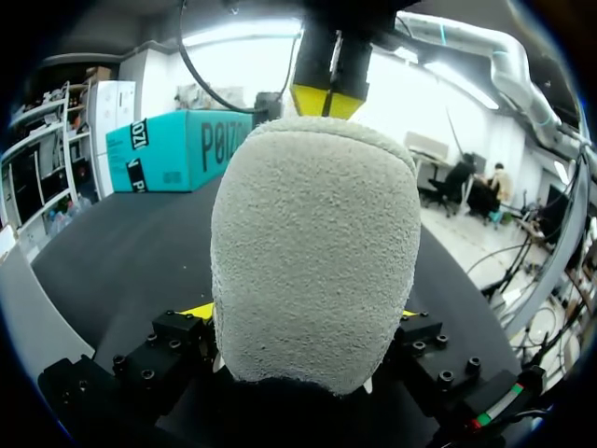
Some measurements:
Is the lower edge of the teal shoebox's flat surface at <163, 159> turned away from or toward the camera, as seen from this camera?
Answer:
Away from the camera.
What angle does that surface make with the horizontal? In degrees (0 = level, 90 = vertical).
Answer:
88°.
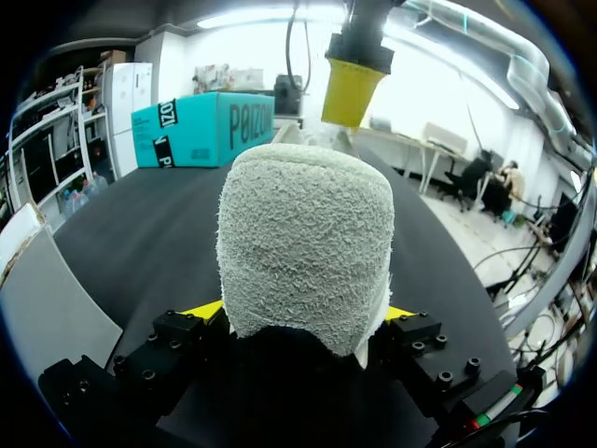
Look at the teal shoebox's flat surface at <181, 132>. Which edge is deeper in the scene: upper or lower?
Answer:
The lower edge.
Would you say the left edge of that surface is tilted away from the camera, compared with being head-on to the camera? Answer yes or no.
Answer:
Yes.
